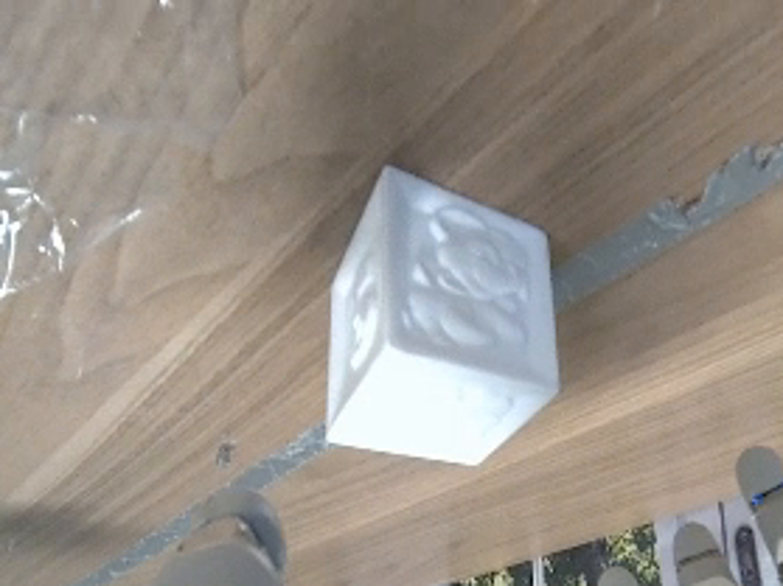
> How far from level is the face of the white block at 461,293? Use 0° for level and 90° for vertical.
88 degrees
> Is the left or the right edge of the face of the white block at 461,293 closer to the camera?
Left
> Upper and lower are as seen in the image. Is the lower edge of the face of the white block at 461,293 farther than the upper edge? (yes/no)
No
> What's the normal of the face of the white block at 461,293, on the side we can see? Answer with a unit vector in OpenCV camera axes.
x=0.35, y=-0.52, z=-0.78
